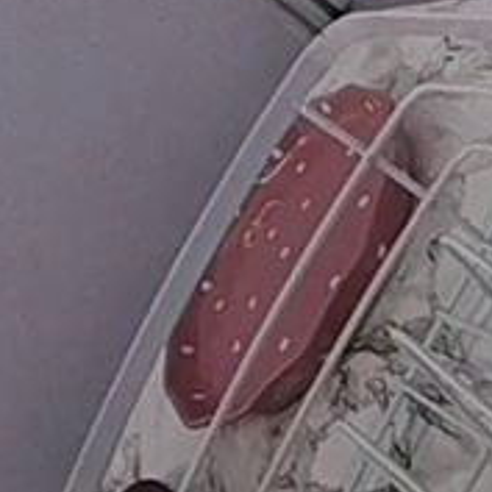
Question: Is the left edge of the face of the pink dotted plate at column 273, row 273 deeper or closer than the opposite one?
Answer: deeper

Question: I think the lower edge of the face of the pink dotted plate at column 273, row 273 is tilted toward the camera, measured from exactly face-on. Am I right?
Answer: yep

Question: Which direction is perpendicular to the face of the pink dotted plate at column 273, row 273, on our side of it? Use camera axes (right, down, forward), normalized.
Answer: (-0.81, -0.44, -0.40)

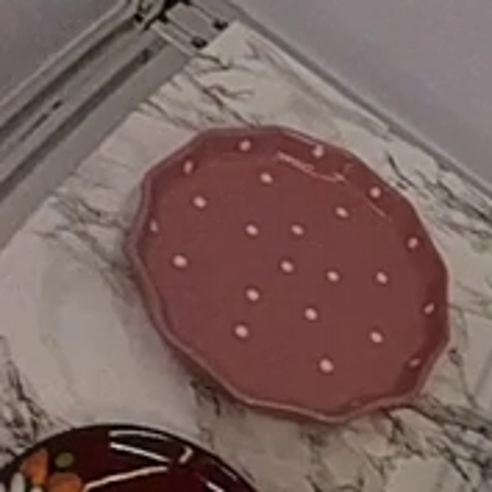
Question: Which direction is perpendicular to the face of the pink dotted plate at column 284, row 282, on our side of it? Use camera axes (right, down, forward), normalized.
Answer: (0.30, -0.56, -0.77)

